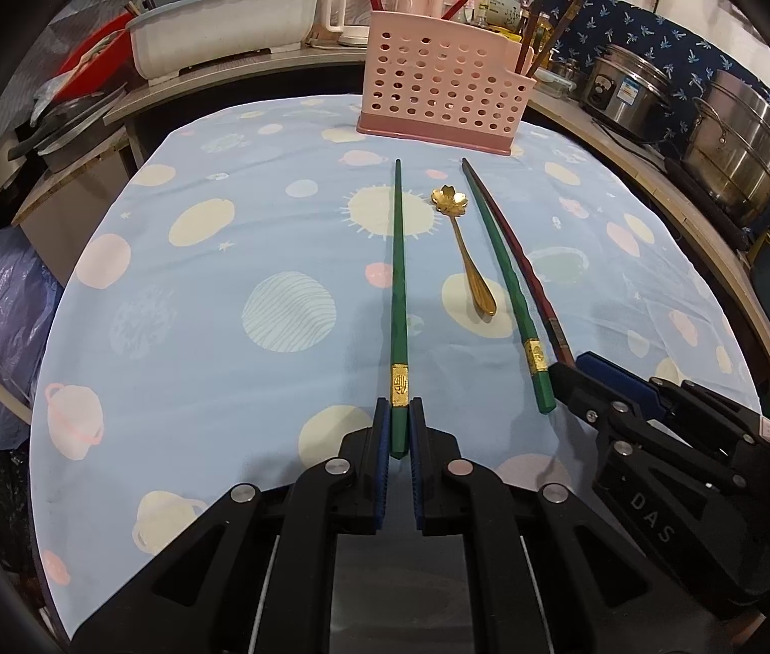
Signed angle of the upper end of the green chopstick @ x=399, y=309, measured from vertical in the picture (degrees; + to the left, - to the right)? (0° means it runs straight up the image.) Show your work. Ends: upper x=397, y=159; lower x=400, y=459
Result: 1
